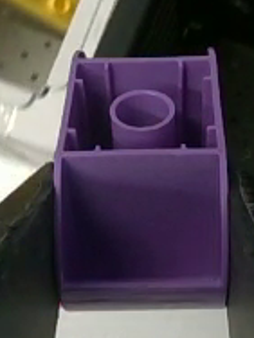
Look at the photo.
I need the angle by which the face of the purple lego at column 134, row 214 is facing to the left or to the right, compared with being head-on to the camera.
2° left
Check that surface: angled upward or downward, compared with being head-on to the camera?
down
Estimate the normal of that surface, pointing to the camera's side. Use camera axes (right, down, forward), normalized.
(-0.04, 0.23, -0.97)
